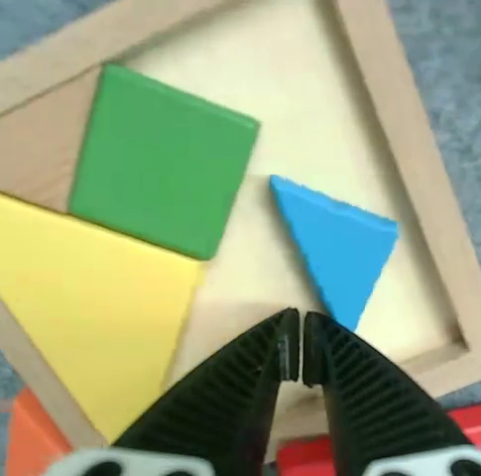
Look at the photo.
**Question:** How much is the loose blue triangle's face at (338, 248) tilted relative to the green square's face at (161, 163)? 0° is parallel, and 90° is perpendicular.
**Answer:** 3°.

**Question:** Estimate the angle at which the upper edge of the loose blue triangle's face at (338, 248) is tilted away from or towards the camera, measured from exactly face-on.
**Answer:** Towards by 19°.

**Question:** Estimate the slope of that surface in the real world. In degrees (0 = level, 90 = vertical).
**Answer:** 5°.

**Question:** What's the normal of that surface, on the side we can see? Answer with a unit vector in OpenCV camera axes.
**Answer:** (-0.19, 0.31, -0.93)

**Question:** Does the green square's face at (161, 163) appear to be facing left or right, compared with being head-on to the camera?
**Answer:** Left.

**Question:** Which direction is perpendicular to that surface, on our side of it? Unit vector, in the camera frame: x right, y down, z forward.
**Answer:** (-0.18, 0.26, -0.95)

